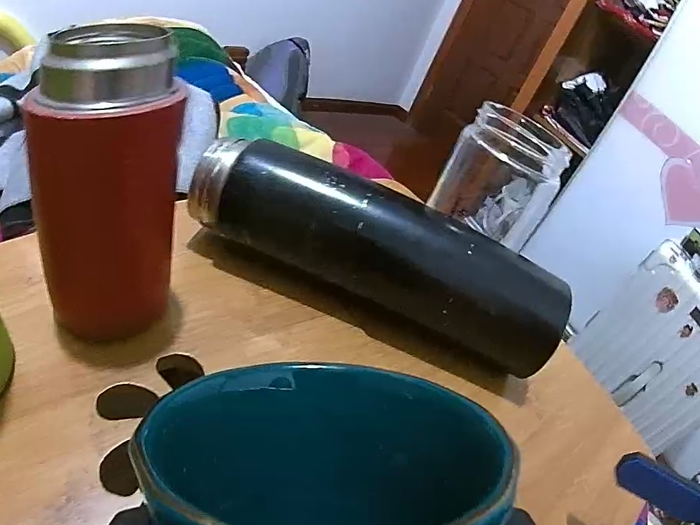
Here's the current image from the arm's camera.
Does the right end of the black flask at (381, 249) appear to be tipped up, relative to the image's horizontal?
no
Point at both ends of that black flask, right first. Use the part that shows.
(559, 345) and (196, 169)
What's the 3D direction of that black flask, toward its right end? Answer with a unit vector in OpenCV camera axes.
(0.90, 0.43, -0.01)
